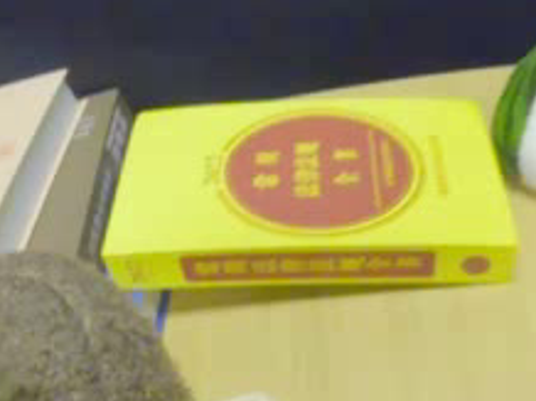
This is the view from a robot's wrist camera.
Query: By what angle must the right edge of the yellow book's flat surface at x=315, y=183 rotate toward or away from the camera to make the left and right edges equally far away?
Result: turn it away from the camera by 4 degrees
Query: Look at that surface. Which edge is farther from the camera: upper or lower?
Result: the upper edge
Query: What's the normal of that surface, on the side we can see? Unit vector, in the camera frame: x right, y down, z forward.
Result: [-0.09, -0.73, -0.67]
